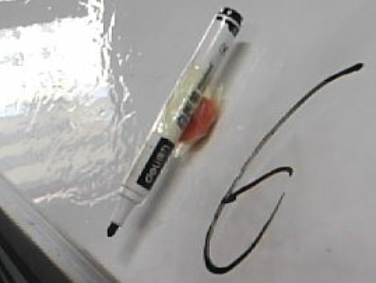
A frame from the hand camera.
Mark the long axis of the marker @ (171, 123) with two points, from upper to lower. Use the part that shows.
(234, 10) and (108, 235)
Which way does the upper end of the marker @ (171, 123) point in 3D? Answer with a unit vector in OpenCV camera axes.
(0.49, -0.87, 0.07)
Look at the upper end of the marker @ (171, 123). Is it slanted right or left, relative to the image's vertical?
Right.
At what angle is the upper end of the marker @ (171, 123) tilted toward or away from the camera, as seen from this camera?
Away from the camera by 5 deg.
